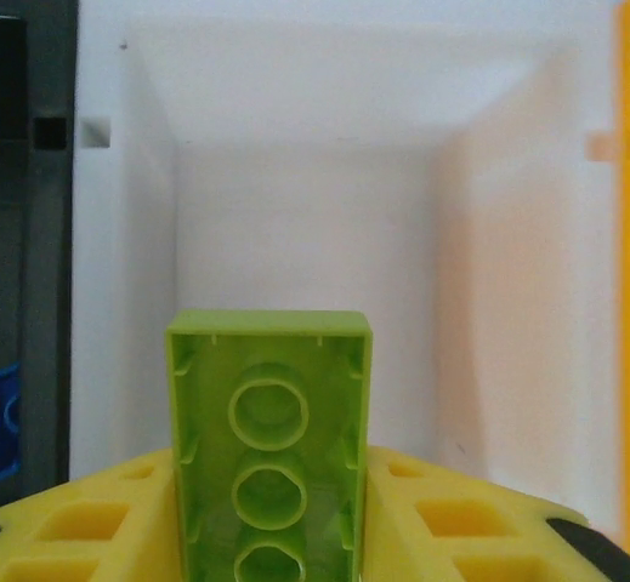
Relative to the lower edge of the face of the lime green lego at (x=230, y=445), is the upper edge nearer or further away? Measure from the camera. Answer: Nearer.
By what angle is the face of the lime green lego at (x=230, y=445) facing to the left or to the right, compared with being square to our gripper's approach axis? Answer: 4° to the left.
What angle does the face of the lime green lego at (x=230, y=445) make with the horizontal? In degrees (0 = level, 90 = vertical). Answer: 14°.
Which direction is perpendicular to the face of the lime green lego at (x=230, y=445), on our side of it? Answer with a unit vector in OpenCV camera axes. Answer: x=0.03, y=0.19, z=-0.98
